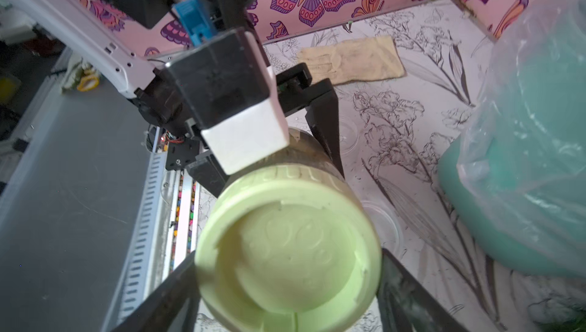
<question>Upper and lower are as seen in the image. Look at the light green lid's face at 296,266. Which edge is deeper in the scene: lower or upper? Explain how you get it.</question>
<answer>Normal (right, down, forward): (-0.02, 0.30, -0.95)
Result: the lower edge</answer>
